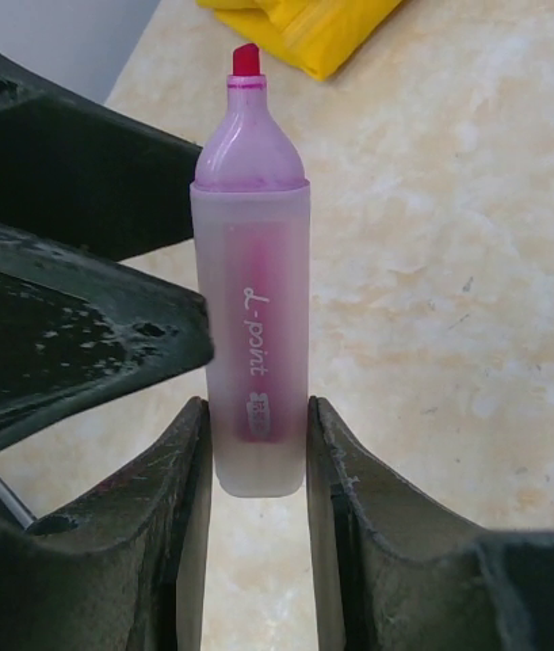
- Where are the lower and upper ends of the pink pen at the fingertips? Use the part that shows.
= [264, 496] and [244, 45]
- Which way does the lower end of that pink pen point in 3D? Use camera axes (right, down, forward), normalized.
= (0.03, 0.91, 0.41)
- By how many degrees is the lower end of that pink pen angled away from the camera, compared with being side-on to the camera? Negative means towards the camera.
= 23
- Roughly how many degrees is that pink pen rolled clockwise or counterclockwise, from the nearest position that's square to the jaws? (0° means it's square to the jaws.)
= counterclockwise by 2°
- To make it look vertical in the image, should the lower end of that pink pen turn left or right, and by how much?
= turn it left by 3°
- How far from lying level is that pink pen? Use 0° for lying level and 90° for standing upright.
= 40°
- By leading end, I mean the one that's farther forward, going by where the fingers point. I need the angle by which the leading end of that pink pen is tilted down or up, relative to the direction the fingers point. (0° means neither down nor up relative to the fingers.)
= up by 65°
